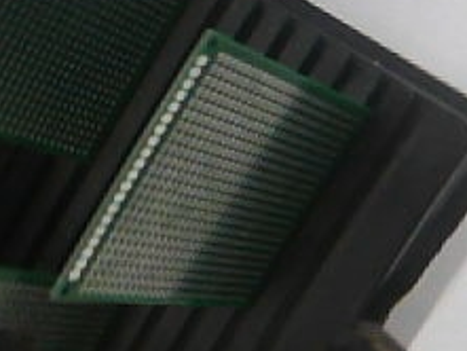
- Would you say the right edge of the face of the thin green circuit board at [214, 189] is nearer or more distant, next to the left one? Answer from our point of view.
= more distant
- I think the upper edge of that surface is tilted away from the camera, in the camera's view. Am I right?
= no
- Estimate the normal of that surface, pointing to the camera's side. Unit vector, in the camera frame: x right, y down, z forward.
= (0.70, 0.52, -0.49)
